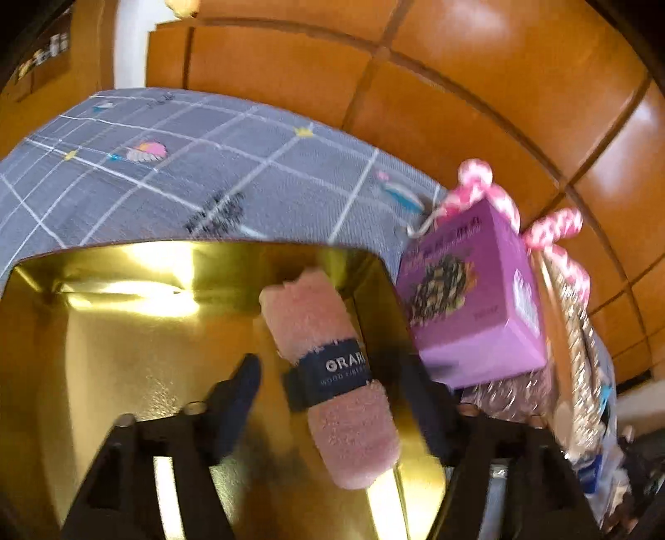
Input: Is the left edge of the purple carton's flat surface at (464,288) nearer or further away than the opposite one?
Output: Further away
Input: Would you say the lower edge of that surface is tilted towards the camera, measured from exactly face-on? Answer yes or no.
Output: Yes
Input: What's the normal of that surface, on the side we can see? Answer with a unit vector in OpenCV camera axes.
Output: (-0.80, -0.56, -0.20)
